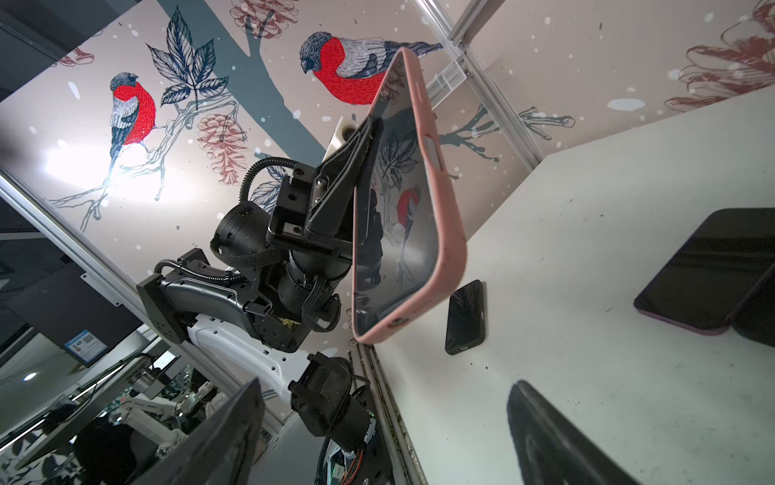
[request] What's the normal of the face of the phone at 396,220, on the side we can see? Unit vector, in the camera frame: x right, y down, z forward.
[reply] x=-0.88, y=-0.23, z=-0.40
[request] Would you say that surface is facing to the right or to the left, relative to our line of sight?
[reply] to the left
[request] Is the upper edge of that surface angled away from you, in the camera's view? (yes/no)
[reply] yes
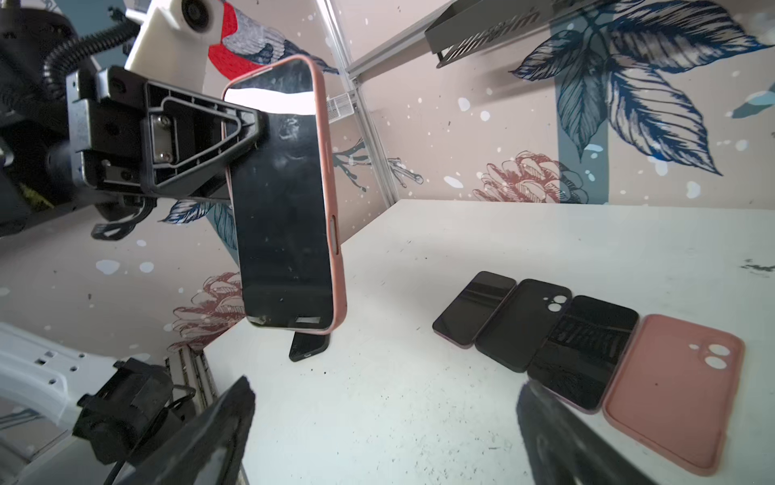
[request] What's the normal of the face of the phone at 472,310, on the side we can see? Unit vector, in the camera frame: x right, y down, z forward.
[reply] x=-0.35, y=-0.82, z=-0.45
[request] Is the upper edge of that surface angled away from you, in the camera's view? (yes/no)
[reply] yes
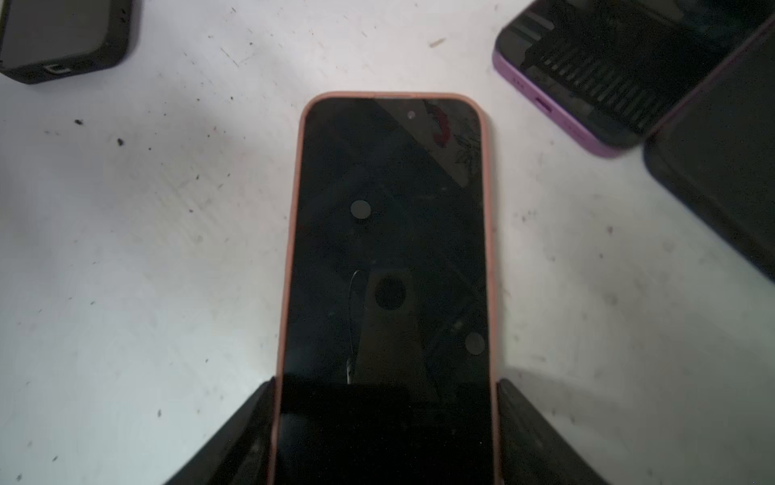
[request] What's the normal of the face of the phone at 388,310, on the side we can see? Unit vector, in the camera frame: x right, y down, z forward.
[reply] x=-0.03, y=-0.20, z=-0.98
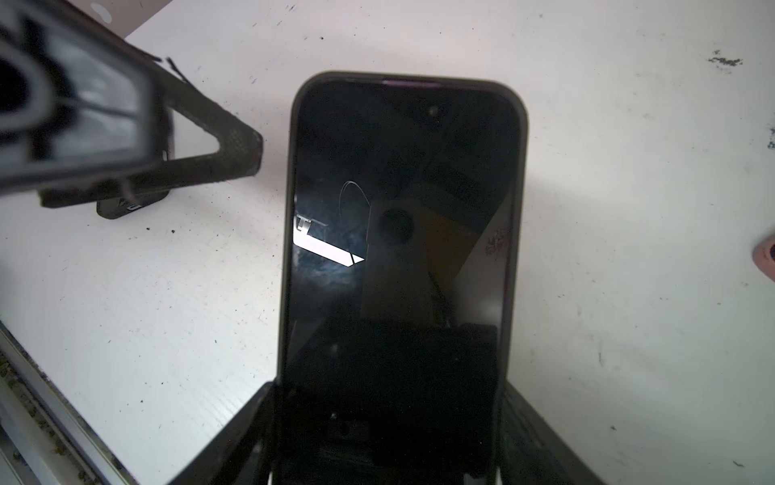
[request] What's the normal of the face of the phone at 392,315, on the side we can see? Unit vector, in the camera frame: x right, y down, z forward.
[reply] x=-0.01, y=0.03, z=-1.00
